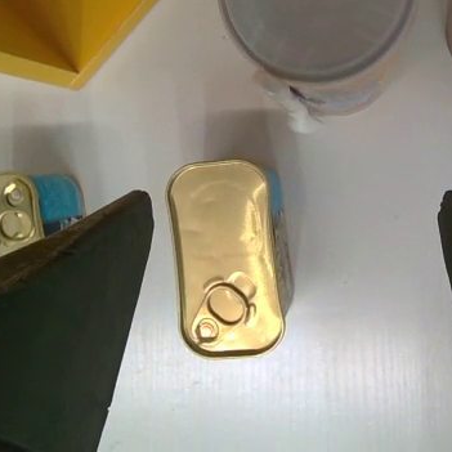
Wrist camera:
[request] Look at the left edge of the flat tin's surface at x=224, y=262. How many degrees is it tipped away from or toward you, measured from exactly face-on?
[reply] 16 degrees away
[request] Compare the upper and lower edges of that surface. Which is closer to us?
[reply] Upper
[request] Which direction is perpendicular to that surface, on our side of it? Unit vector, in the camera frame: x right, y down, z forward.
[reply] (-0.27, 0.13, -0.95)
